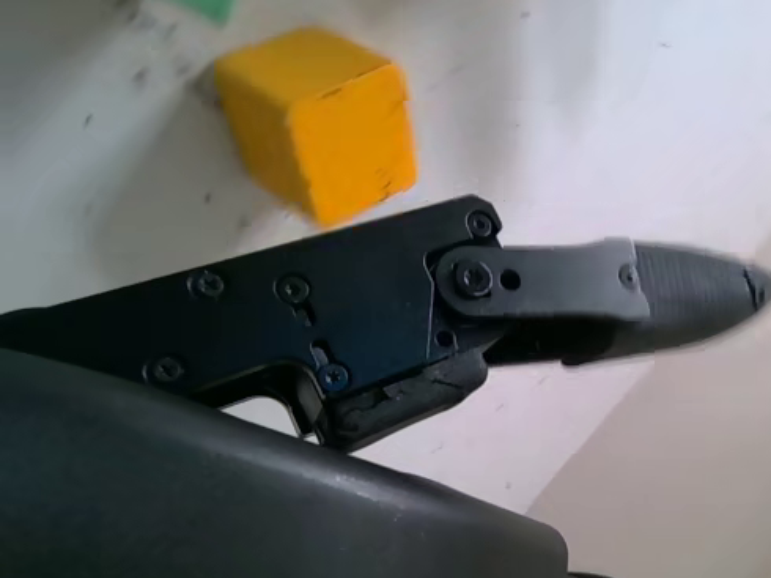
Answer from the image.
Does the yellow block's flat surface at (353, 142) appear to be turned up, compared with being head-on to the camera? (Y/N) N
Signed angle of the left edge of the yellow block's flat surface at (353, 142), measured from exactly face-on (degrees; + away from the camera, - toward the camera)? -31
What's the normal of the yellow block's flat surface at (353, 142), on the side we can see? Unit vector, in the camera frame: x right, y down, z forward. x=0.53, y=0.49, z=-0.69
